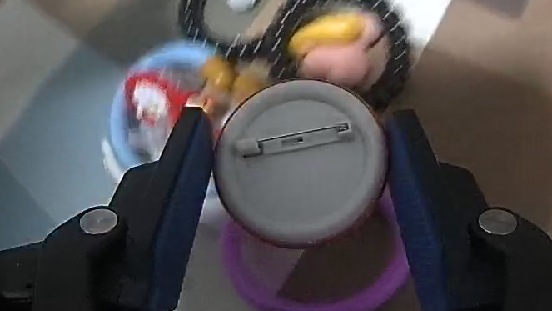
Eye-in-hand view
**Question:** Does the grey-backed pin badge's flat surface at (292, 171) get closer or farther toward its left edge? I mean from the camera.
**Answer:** farther

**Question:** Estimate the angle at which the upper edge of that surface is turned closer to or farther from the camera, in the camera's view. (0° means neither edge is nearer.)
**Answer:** farther by 18 degrees

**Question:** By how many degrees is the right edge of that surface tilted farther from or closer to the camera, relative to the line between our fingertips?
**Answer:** closer by 9 degrees

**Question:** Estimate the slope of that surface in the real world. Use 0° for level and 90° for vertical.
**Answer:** 2 degrees

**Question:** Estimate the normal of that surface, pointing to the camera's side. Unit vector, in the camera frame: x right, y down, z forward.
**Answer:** (-0.19, -0.33, -0.92)

